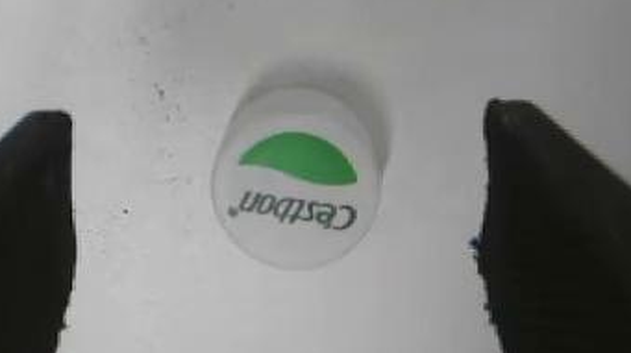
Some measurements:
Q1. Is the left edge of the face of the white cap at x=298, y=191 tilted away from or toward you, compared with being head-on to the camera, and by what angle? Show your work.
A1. Normal (right, down, forward): [-0.05, 0.40, -0.92]
Result: Away from me by 4°.

